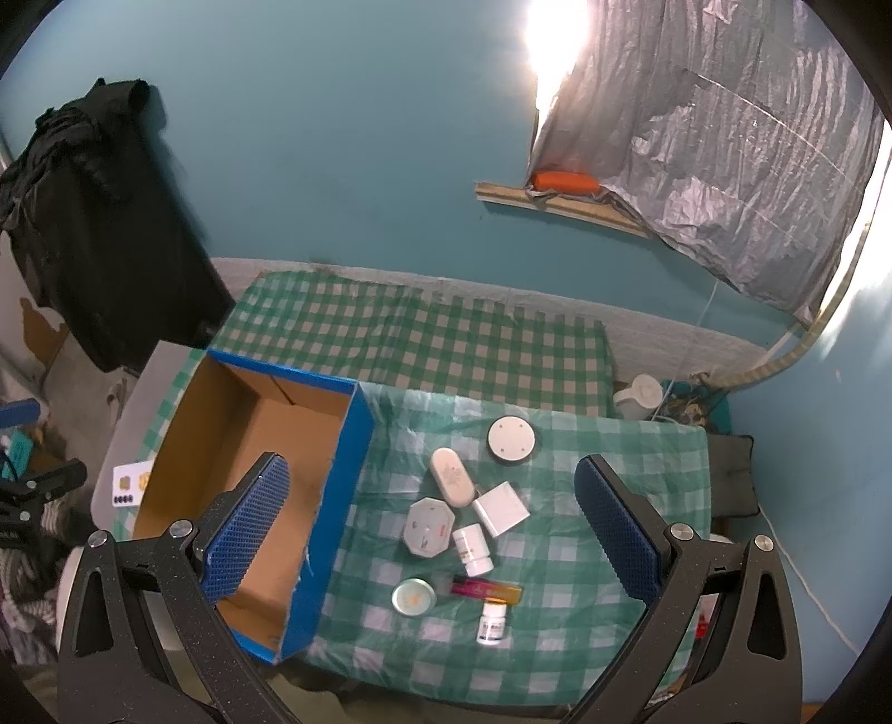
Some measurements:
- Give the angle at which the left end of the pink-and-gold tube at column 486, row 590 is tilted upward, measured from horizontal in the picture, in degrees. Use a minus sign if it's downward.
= 10
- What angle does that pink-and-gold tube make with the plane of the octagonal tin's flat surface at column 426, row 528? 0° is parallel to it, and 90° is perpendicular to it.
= 1 degree
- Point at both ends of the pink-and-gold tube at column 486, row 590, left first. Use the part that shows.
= column 452, row 584 and column 521, row 596
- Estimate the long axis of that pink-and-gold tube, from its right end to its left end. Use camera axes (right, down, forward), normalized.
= [-0.97, -0.22, 0.10]
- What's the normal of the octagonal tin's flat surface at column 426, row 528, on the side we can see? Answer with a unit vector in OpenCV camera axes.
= [0.01, -0.54, -0.84]
